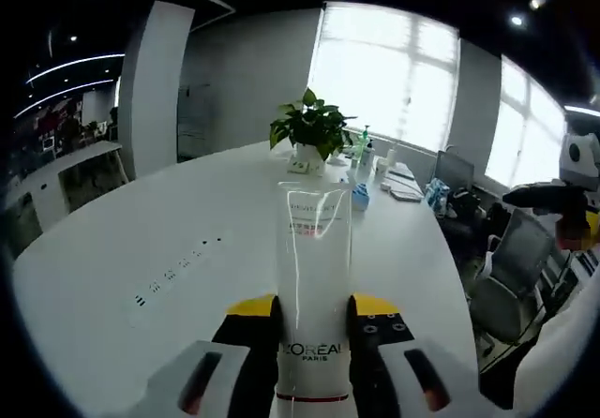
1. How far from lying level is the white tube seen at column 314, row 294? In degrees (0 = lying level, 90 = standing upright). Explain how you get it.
Ends: lower column 312, row 401; upper column 315, row 182
Axis, upper to lower (right, down, forward): x=-0.04, y=0.90, z=-0.42
Up: x=0.12, y=-0.87, z=-0.48
Result: 36 deg
